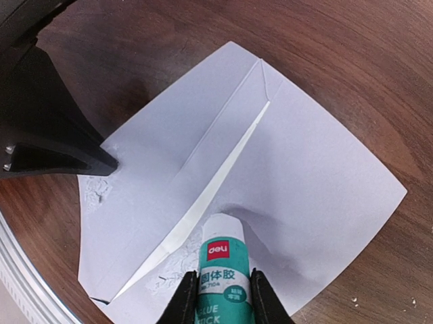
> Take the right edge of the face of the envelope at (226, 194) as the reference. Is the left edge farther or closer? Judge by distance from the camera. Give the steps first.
Normal (right, down, forward): (-0.25, -0.01, -0.97)
Result: farther
